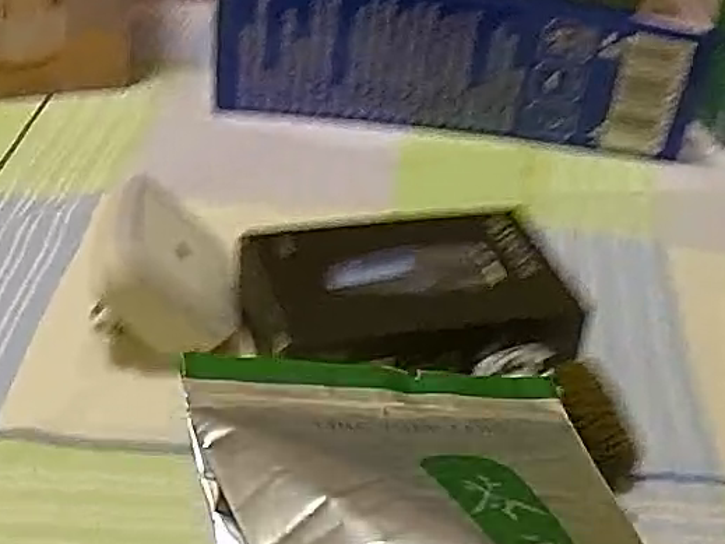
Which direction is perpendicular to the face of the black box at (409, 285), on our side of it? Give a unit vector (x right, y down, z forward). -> [0.10, -0.81, -0.58]
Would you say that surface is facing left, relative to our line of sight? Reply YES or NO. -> NO
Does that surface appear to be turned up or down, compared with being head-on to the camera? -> Up.
